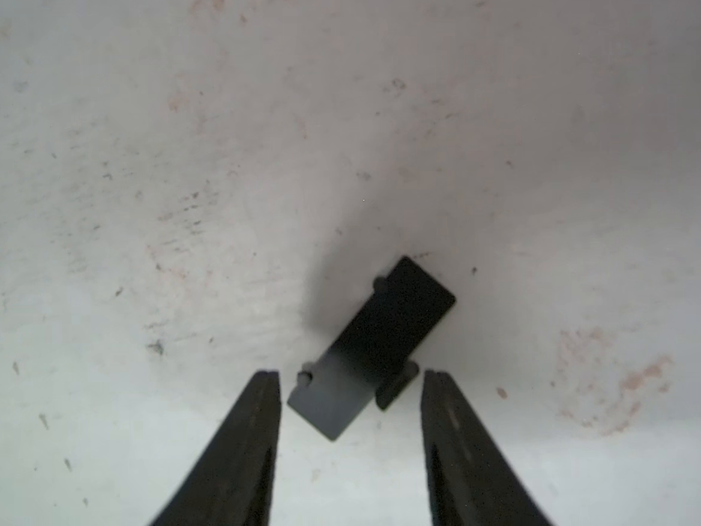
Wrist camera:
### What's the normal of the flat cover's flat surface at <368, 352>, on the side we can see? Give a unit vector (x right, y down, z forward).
[-0.14, 0.38, -0.91]

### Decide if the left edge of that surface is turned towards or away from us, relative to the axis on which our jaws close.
away

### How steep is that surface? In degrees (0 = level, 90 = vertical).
0 degrees

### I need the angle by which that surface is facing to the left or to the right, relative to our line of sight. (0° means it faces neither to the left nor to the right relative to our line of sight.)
7 degrees left

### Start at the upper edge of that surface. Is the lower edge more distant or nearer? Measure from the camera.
more distant

